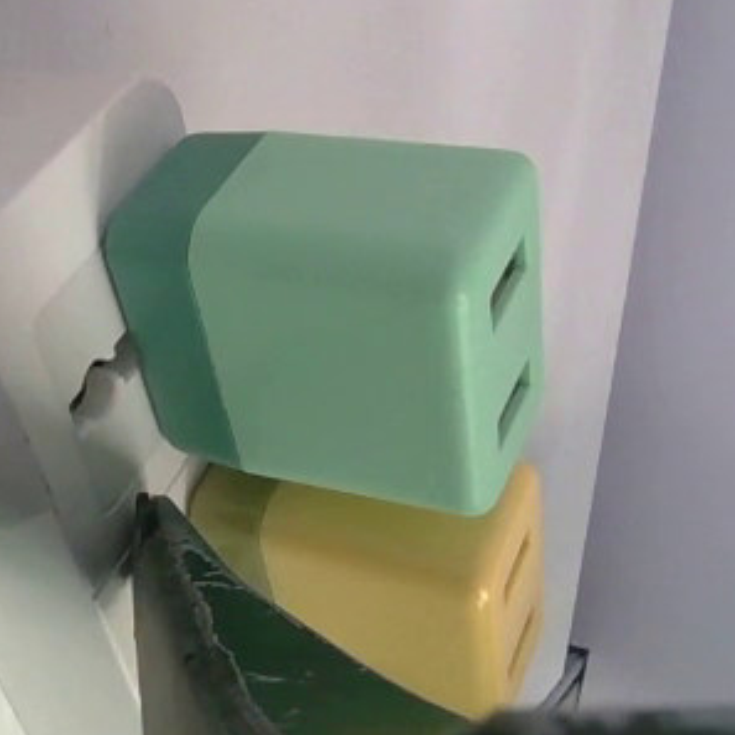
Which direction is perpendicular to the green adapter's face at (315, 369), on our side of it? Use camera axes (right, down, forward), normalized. (-0.33, 0.60, -0.73)
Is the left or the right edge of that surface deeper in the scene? the left edge
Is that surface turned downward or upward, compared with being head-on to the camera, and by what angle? downward by 40°
